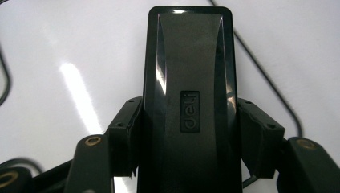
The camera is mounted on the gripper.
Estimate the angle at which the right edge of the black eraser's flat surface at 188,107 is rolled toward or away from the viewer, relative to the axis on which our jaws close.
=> Toward by 3 deg.
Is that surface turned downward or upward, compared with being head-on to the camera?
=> Up.
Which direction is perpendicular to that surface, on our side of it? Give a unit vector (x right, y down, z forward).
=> (-0.04, -0.25, -0.97)
